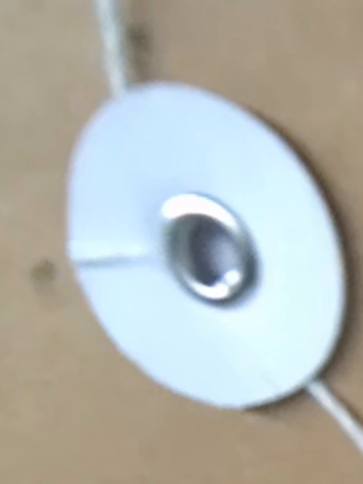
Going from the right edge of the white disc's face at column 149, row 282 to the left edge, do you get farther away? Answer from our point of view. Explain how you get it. Normal (right, down, forward): x=-0.54, y=0.31, z=-0.79
Result: yes
